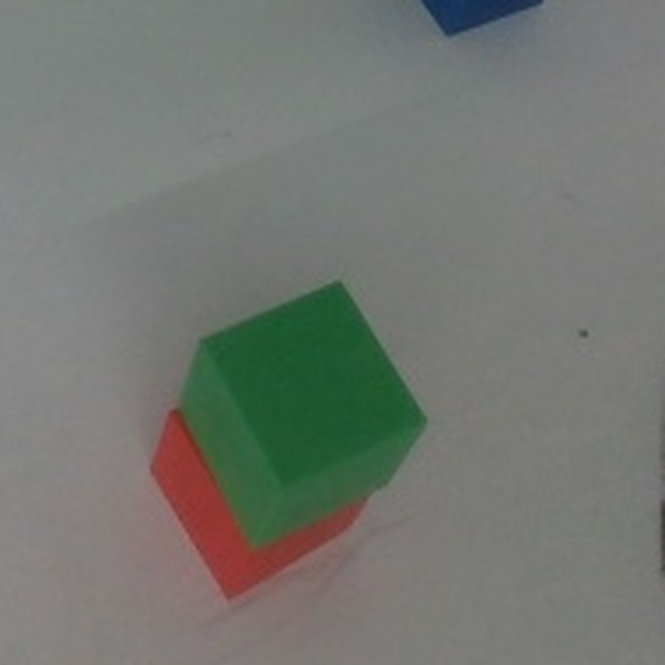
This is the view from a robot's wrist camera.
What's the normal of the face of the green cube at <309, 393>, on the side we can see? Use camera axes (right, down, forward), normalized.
[0.22, -0.40, -0.89]
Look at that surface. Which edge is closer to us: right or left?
left
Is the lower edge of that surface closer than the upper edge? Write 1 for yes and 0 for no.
1
